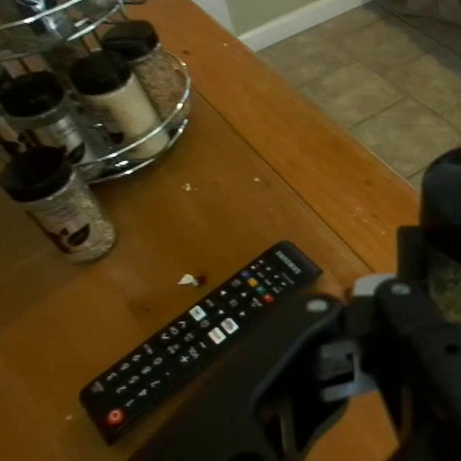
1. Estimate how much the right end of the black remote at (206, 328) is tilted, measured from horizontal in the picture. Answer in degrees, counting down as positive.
-39
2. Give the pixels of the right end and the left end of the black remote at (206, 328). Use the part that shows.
(304, 249) and (89, 421)
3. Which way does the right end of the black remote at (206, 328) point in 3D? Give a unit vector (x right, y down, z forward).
(0.79, -0.59, 0.20)
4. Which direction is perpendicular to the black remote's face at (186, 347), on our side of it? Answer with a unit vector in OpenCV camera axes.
(-0.25, -0.59, -0.76)
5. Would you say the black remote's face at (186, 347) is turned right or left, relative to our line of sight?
left
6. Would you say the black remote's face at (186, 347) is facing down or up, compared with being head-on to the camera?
up
